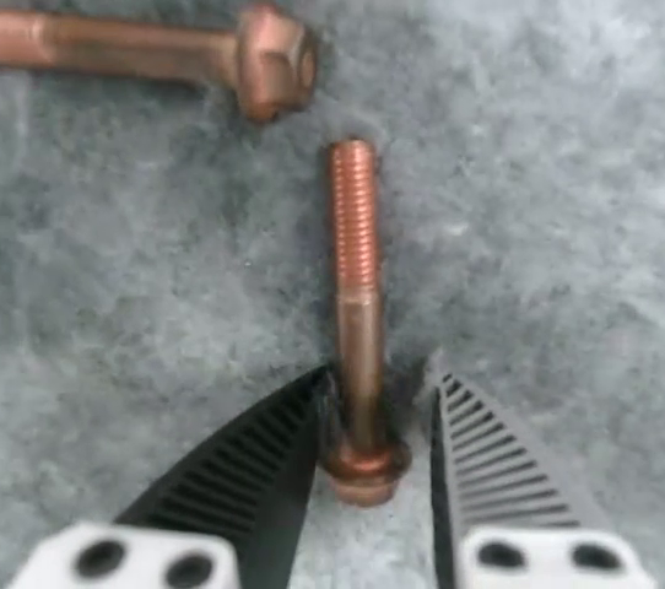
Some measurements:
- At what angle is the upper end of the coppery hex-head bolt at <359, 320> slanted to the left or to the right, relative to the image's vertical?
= 3 degrees left
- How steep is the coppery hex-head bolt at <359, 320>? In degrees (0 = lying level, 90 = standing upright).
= 6 degrees
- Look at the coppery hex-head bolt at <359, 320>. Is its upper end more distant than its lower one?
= no
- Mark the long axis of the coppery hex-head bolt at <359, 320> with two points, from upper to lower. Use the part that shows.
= <351, 140> and <368, 506>
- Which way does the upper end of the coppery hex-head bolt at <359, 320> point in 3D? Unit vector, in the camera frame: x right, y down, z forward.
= (-0.06, -0.97, -0.23)
